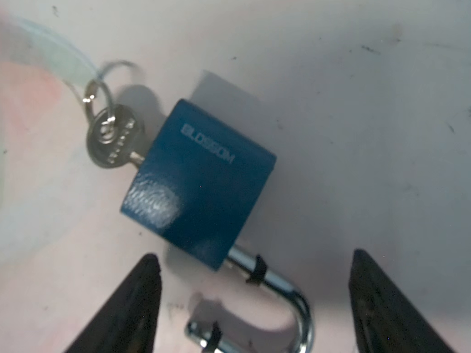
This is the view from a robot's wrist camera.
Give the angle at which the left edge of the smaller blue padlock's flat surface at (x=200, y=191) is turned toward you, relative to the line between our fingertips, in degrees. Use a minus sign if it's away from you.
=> -1
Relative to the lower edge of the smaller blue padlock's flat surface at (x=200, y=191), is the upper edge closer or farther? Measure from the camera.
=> Closer
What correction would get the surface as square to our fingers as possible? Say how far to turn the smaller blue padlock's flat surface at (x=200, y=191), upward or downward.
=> Turn it down by 28 degrees
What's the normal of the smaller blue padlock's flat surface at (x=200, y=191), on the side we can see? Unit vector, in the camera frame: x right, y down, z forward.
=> [-0.06, 0.22, -0.97]
